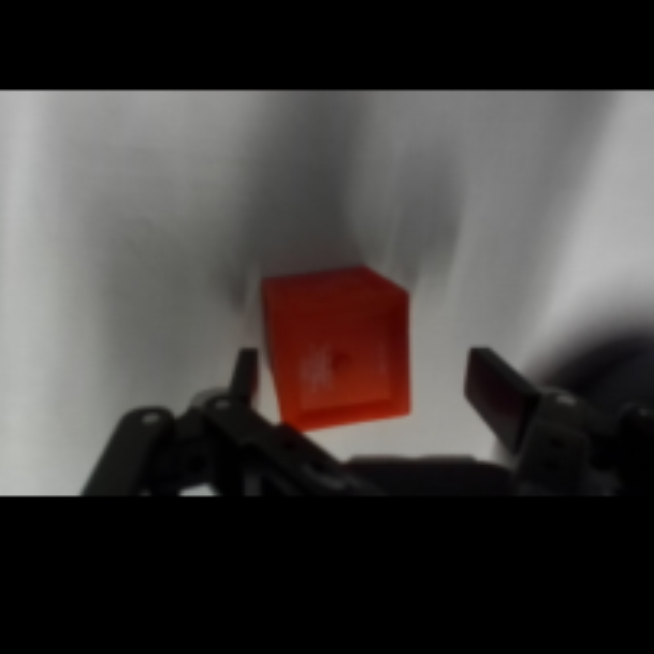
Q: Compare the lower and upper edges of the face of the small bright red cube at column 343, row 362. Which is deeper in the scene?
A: lower
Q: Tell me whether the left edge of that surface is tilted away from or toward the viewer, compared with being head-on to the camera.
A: toward
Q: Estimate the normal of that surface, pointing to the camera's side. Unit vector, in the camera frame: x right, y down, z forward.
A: [0.21, 0.32, -0.93]
